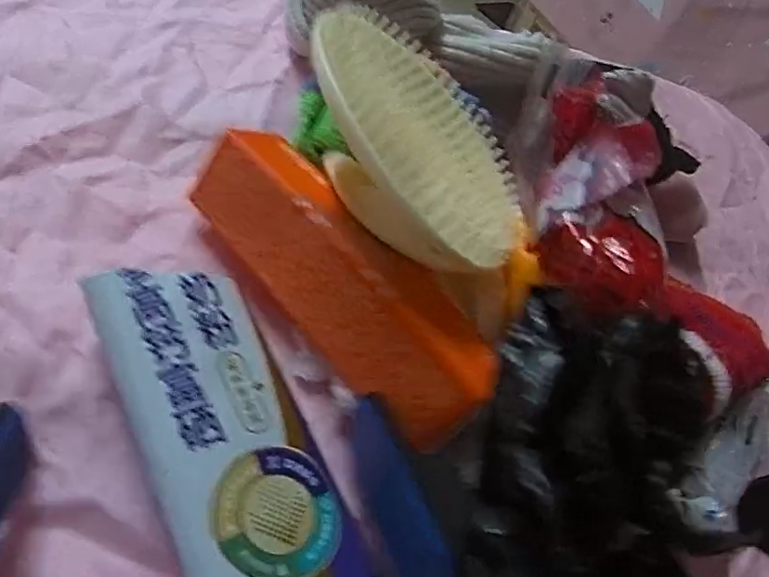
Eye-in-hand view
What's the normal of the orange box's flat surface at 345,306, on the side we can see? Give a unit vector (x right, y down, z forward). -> [-0.46, 0.18, -0.87]
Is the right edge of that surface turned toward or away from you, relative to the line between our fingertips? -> toward me
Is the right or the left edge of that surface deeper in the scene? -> the left edge
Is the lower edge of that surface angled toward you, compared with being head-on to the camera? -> no
